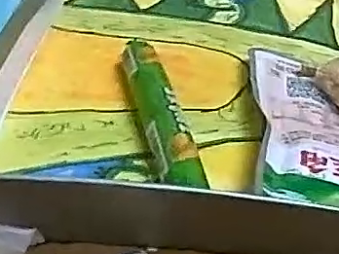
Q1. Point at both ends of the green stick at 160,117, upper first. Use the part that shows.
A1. 133,39 and 187,195

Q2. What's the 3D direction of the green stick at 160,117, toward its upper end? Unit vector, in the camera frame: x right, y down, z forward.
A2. [-0.21, -0.58, 0.78]

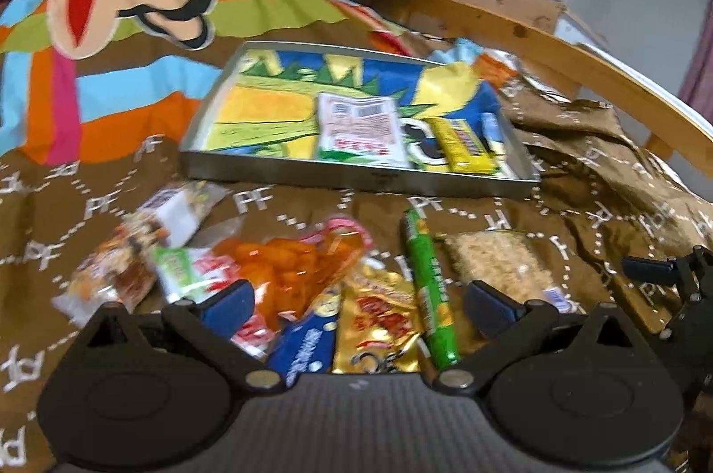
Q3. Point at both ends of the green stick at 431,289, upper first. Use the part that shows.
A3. 411,209 and 448,368

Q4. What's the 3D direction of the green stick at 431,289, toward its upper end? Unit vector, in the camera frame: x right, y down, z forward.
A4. [-0.07, -0.75, 0.66]

